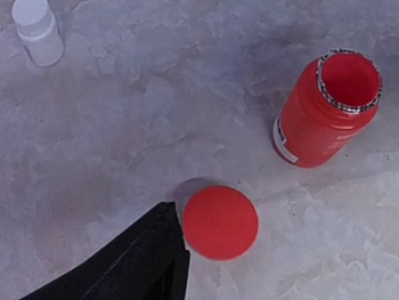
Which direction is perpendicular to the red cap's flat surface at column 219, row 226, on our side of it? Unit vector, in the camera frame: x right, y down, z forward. [0.06, -0.28, -0.96]
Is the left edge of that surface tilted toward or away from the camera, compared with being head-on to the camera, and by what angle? Toward by 5 deg.
